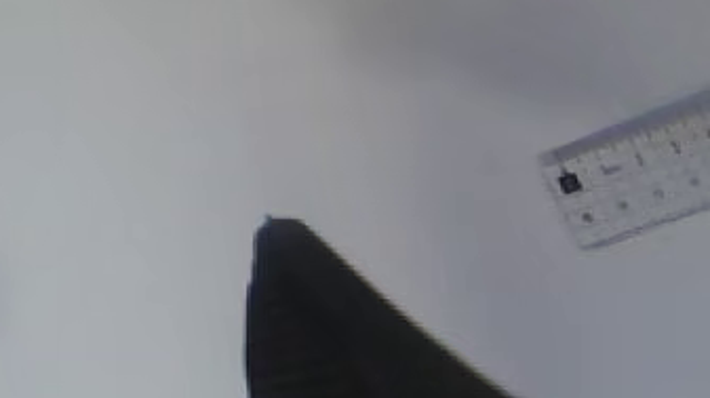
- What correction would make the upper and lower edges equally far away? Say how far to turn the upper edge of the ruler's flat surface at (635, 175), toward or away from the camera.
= turn it toward the camera by 10 degrees
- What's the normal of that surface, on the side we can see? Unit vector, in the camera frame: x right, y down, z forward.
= [-0.02, -0.13, -0.99]
